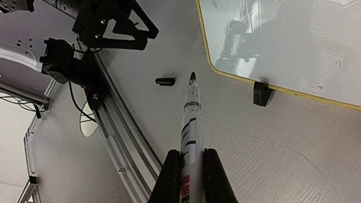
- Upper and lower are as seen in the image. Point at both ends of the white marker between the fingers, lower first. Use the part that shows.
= column 192, row 202 and column 192, row 73
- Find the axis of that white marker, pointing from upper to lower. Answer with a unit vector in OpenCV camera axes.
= (-0.04, 0.68, -0.74)
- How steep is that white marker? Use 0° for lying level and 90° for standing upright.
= 26 degrees
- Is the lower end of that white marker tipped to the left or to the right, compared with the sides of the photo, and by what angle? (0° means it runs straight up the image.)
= 0 degrees
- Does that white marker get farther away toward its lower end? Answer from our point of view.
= no
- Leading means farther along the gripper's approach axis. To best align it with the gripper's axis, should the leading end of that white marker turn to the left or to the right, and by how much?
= 0 degrees
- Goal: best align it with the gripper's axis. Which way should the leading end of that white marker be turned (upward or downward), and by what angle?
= turn it down by 1 degree
